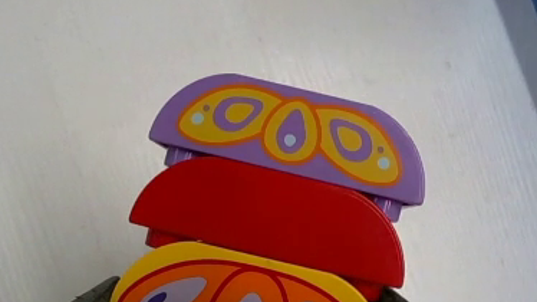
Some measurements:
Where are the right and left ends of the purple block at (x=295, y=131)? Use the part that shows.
(x=432, y=167) and (x=157, y=96)
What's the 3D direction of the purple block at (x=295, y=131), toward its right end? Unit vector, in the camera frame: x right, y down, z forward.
(0.96, 0.25, -0.12)
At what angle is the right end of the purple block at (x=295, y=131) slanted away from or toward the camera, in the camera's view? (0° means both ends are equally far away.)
Toward by 5 degrees
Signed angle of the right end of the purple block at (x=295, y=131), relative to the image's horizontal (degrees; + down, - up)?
15
